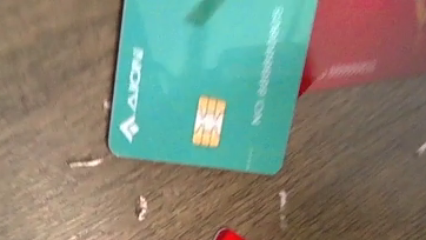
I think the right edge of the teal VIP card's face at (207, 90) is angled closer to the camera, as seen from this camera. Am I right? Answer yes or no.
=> No
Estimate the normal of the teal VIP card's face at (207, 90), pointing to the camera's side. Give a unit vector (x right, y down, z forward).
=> x=0.62, y=0.04, z=-0.79
